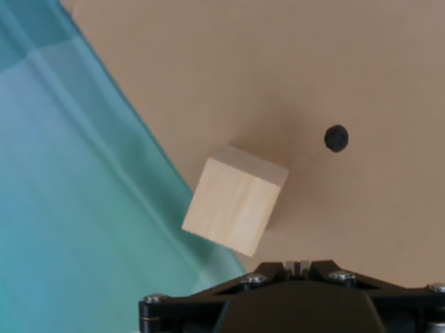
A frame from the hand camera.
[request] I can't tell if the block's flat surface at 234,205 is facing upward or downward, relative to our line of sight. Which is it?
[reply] downward
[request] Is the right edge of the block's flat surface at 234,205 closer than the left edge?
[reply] yes
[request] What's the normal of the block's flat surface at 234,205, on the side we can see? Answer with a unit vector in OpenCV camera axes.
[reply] (-0.23, 0.19, -0.95)
